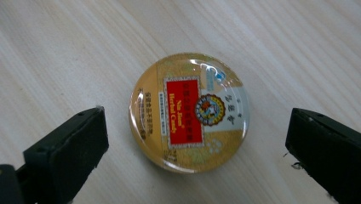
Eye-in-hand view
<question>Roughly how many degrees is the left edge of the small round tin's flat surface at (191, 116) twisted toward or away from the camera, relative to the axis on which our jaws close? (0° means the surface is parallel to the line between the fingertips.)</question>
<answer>0°.</answer>
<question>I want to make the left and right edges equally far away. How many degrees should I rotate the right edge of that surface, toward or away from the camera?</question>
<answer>Turn it 4° toward the camera.</answer>
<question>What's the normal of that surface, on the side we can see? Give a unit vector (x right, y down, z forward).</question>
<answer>x=0.01, y=-0.07, z=-1.00</answer>
